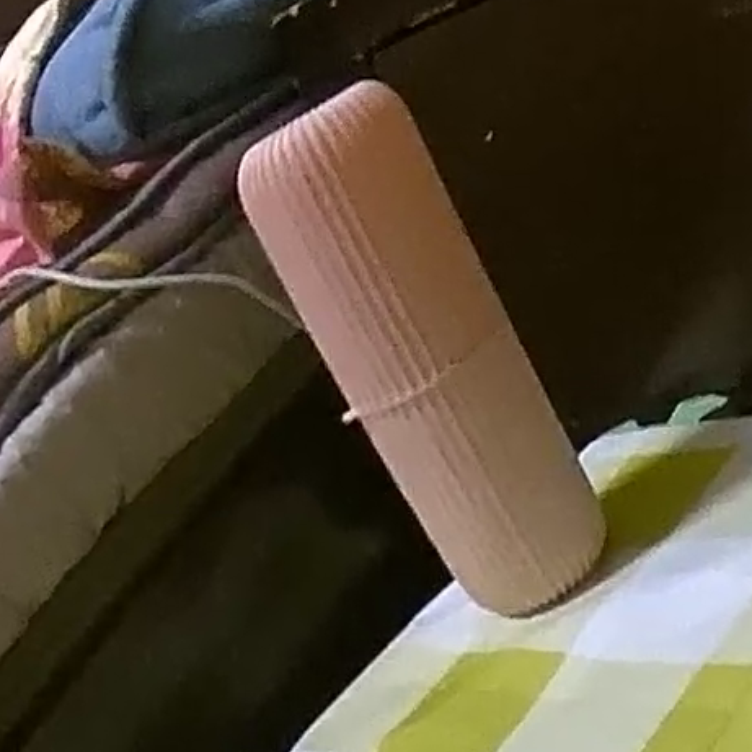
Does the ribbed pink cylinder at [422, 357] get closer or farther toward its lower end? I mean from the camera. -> farther
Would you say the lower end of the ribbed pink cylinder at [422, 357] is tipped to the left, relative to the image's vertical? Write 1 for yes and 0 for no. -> 0
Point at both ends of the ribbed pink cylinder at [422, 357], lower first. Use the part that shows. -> [555, 600] and [302, 113]
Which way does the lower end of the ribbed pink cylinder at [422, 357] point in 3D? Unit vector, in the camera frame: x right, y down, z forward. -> (0.50, 0.84, 0.23)
